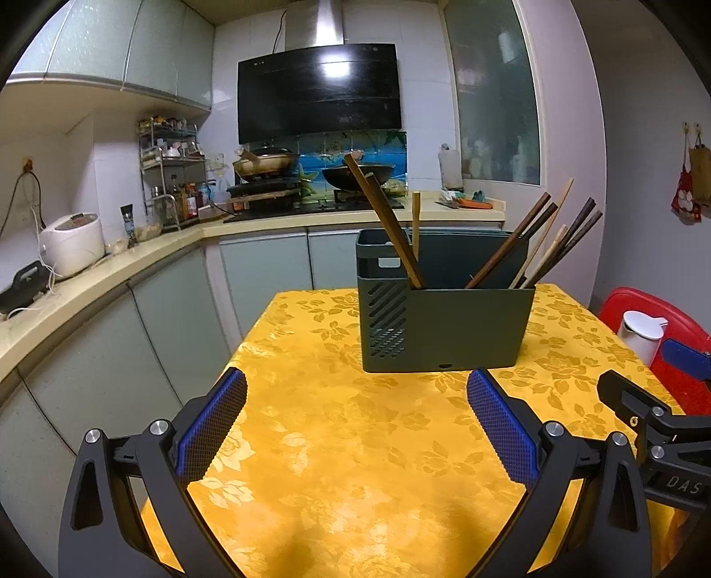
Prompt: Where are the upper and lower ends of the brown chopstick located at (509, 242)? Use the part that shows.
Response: (548, 193) and (467, 290)

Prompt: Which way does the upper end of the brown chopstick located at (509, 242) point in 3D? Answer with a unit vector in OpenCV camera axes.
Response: x=0.46, y=-0.68, z=-0.56

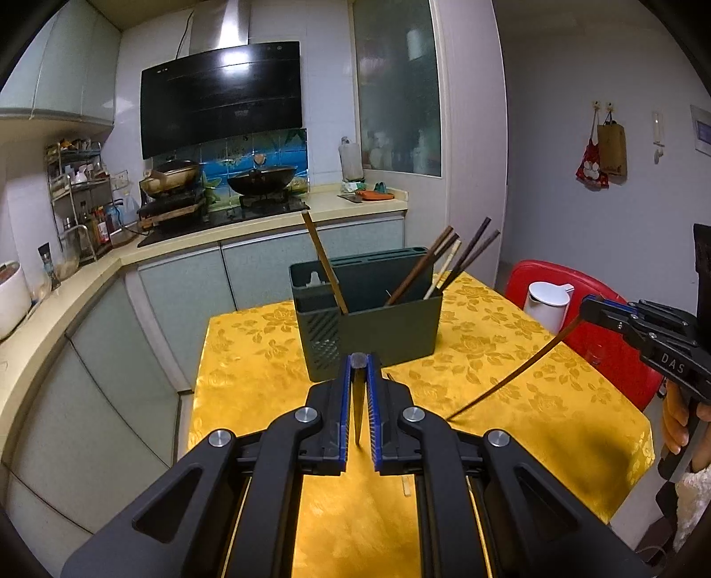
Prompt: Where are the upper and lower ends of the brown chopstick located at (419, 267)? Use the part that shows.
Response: (451, 226) and (387, 307)

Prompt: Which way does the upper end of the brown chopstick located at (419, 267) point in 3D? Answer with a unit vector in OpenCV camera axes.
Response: x=0.53, y=-0.73, z=-0.43

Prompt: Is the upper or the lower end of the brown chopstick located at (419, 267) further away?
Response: the lower end

